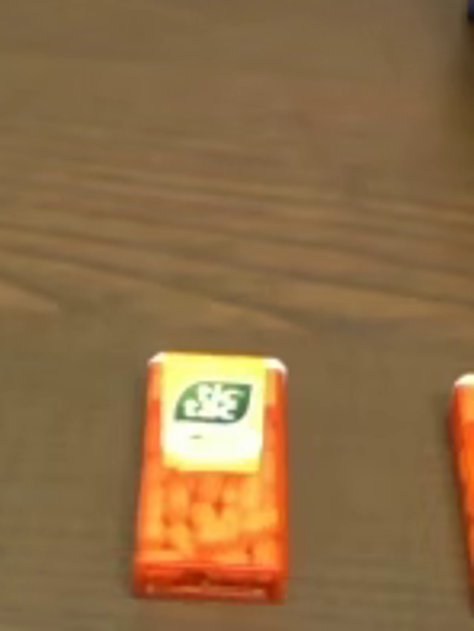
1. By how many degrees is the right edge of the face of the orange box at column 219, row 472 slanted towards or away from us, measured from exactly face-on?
away by 2°
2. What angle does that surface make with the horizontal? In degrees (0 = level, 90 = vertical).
4°
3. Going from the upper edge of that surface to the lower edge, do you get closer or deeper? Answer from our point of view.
closer
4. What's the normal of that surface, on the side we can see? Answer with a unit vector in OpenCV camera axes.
x=0.04, y=-0.63, z=-0.78
